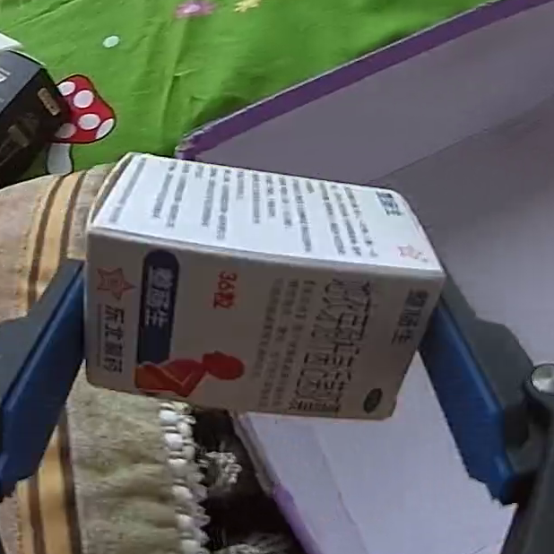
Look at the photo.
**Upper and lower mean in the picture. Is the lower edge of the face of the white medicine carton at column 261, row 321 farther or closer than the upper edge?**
Farther.

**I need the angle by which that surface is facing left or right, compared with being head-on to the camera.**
Right by 1 degree.

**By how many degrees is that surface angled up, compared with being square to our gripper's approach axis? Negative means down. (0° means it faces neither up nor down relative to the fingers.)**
0

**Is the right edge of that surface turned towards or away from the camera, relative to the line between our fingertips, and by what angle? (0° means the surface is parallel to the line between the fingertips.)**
0 degrees.

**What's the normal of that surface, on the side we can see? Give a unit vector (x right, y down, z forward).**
(0.04, 0.52, -0.85)

